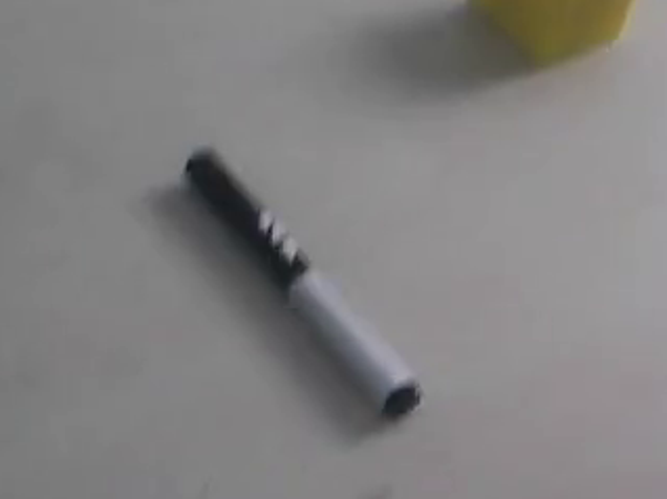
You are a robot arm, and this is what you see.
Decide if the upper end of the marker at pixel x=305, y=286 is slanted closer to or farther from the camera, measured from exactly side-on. Farther
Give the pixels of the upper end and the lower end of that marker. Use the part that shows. x=191, y=155 and x=411, y=410
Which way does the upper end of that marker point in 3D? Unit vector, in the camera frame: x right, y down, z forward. [-0.57, -0.65, 0.50]
